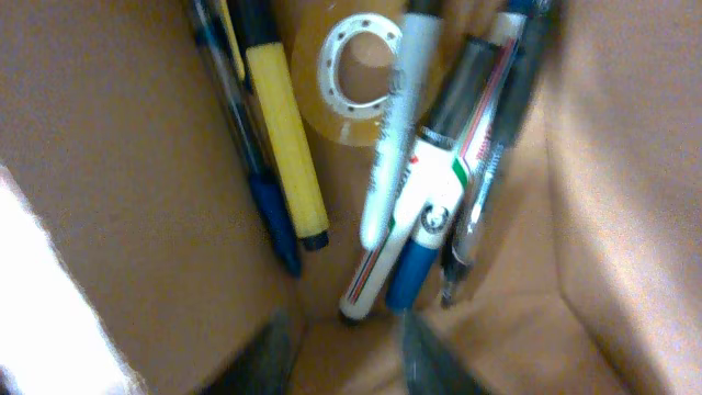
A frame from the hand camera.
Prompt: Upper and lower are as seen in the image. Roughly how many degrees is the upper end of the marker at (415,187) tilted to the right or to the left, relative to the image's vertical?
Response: Right by 25 degrees

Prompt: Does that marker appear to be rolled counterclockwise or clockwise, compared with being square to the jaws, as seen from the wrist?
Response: CW

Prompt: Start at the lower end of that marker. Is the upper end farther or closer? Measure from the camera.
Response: Closer

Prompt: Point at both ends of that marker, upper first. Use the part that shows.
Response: (484,41) and (351,321)

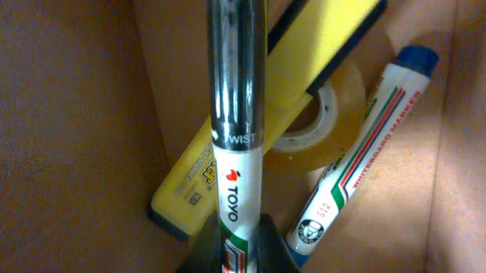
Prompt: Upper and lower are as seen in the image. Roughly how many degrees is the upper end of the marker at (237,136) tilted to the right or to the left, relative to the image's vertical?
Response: Left by 1 degree

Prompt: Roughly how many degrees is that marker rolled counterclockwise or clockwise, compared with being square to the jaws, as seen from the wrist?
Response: 0 degrees

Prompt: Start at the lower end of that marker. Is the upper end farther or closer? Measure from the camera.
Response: Closer

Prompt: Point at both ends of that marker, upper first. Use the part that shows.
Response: (236,0) and (239,272)

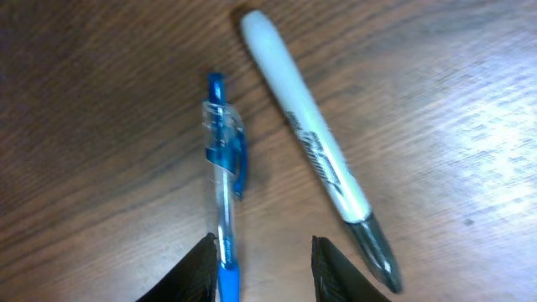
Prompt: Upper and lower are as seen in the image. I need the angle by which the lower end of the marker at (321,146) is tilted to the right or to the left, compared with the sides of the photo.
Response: Right by 28 degrees

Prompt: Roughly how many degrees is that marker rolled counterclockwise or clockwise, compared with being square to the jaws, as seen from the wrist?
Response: CCW by 30 degrees

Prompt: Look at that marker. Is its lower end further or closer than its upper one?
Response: Further

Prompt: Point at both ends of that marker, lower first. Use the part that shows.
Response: (399,292) and (248,12)

